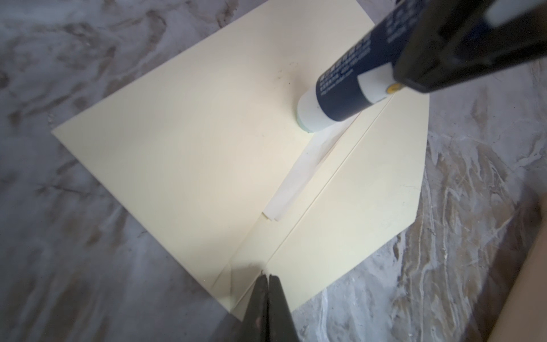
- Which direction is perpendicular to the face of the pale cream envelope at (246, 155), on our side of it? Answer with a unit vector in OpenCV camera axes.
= (0.32, -0.22, -0.92)
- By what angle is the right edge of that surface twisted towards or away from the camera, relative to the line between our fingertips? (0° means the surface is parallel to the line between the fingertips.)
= away by 17 deg
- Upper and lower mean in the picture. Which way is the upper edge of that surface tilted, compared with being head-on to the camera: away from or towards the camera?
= away
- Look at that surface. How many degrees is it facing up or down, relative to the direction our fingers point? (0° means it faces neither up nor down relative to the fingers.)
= up by 37 deg
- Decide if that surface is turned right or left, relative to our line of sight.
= right
